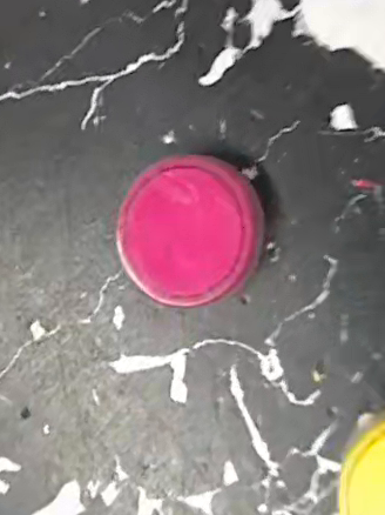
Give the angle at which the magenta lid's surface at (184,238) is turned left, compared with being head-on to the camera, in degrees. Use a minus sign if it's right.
17
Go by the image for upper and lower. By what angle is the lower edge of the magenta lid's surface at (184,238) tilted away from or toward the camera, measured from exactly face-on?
4° away
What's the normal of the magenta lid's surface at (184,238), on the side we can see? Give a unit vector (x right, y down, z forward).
x=-0.29, y=0.08, z=-0.95
